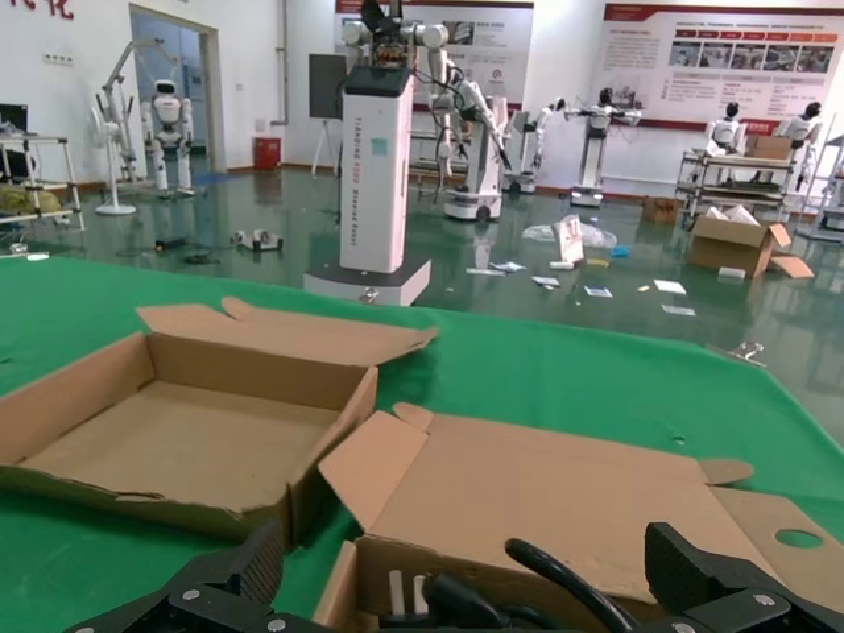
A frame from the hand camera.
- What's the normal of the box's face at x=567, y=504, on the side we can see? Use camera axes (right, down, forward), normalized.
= (0.10, -0.98, -0.15)
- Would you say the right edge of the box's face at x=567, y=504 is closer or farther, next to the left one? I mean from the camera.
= farther
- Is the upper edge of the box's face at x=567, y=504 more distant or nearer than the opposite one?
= more distant
